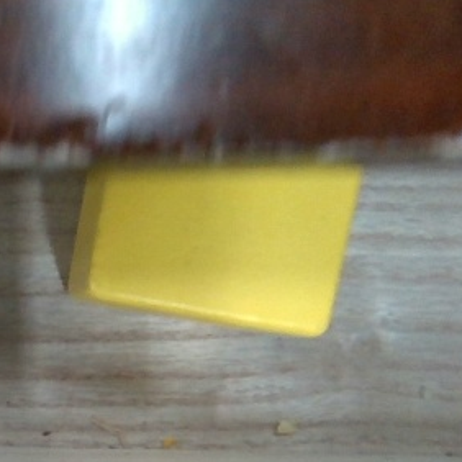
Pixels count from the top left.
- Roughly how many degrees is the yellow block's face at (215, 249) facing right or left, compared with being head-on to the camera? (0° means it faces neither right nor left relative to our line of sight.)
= right by 18°
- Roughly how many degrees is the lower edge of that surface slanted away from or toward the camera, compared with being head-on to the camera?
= toward the camera by 1°
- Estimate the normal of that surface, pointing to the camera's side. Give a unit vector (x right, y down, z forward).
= (0.33, -0.04, -0.94)
